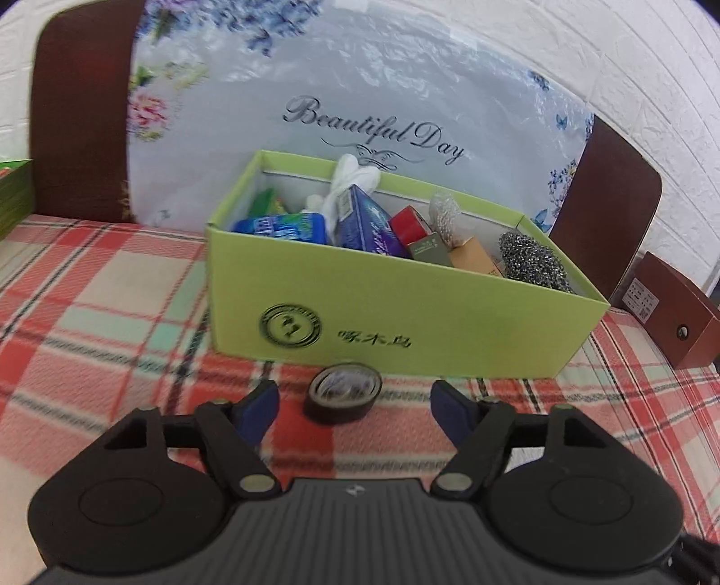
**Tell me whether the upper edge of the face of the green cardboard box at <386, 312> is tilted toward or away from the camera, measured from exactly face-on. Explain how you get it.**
Normal (right, down, forward): (0.09, 0.61, -0.78)
Result: Toward

